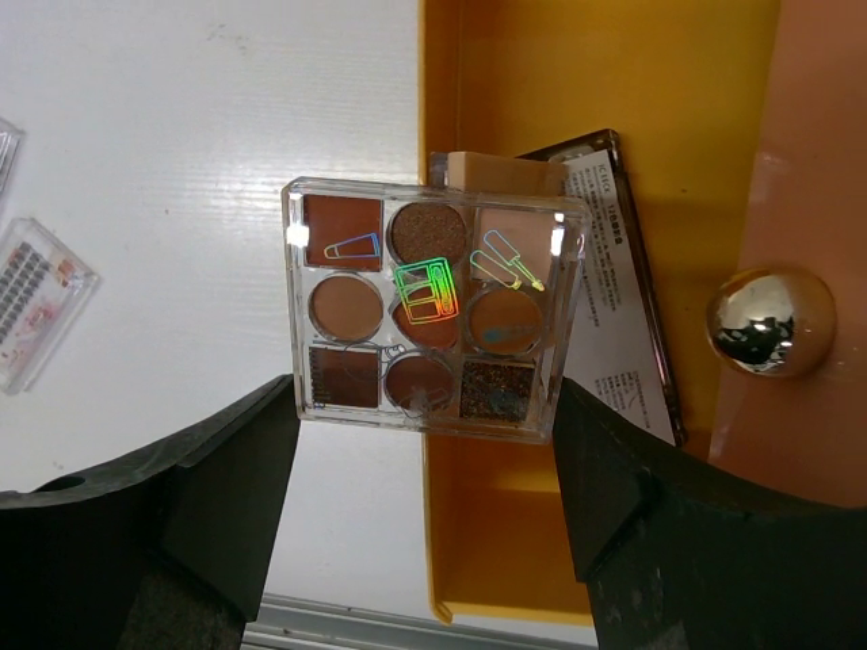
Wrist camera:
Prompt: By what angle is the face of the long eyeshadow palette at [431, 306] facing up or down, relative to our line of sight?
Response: 15° down.

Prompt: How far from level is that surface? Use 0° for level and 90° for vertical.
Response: 5°.

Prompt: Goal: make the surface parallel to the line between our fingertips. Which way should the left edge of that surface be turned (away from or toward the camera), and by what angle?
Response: Turn it 4° toward the camera.

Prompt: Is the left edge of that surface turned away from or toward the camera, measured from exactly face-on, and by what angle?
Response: 6° away from the camera.

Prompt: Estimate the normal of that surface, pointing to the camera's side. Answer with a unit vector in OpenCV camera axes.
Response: (-0.11, 0.28, -0.95)

